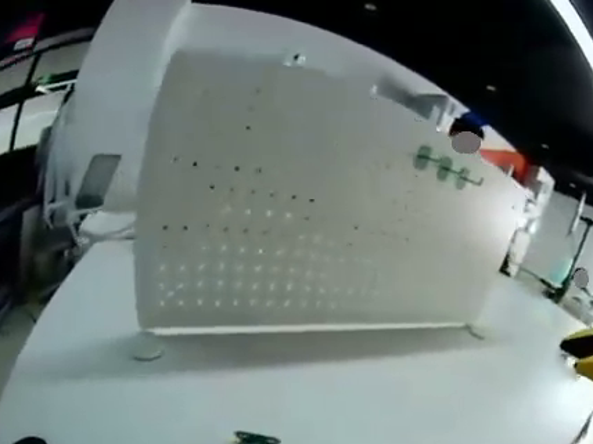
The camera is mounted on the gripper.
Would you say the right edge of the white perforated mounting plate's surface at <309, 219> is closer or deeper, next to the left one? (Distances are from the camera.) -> deeper
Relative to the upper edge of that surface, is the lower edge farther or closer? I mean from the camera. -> farther
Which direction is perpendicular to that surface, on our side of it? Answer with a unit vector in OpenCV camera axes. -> [0.32, 0.25, -0.92]
